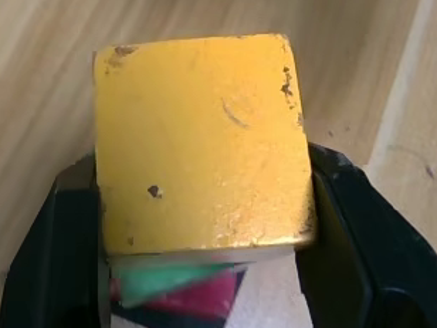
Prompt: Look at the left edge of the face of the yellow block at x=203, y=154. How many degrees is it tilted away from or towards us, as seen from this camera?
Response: towards us by 5°

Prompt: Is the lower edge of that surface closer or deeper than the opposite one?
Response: closer

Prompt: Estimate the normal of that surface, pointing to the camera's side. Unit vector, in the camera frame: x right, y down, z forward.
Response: x=0.10, y=-0.21, z=-0.97

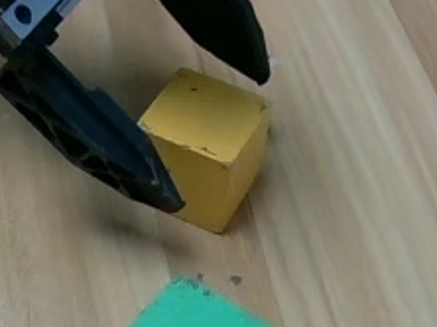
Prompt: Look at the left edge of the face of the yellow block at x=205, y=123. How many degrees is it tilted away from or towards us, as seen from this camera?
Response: towards us by 4°

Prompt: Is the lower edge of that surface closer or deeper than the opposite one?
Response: closer

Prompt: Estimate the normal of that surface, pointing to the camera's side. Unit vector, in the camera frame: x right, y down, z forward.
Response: x=0.06, y=-0.70, z=-0.71

